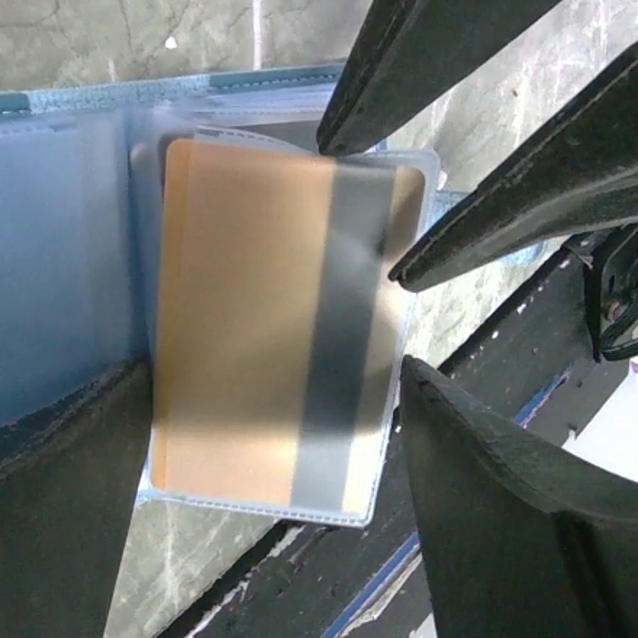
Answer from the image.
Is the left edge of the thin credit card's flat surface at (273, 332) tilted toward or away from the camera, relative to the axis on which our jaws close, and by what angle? away from the camera by 1 deg
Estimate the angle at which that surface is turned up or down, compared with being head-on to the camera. down by 20 deg
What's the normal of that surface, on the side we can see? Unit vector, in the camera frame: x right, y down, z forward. (0.00, 0.33, -0.95)
